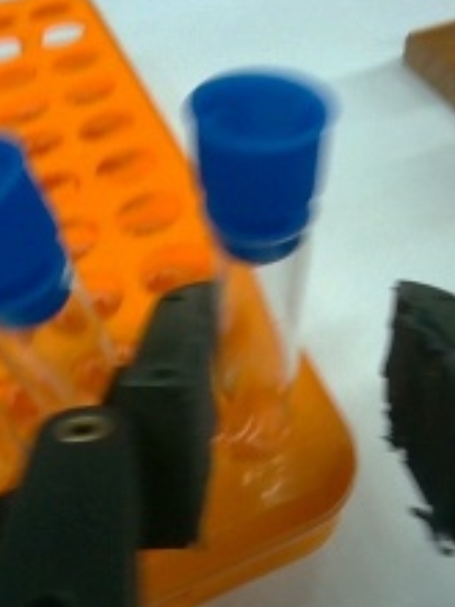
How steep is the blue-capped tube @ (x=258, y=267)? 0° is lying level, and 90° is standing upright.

86 deg.

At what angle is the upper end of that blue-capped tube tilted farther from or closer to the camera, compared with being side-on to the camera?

57 deg closer.

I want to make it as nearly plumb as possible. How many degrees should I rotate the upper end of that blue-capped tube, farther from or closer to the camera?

Turn it 3 deg farther from the camera.

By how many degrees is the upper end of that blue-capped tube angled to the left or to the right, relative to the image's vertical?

1 deg left.

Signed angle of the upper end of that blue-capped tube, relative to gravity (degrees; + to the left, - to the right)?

-2

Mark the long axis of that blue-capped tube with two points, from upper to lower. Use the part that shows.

(x=256, y=72) and (x=260, y=453)

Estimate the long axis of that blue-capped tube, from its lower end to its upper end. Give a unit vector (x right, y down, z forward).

x=-0.05, y=-0.59, z=-0.80

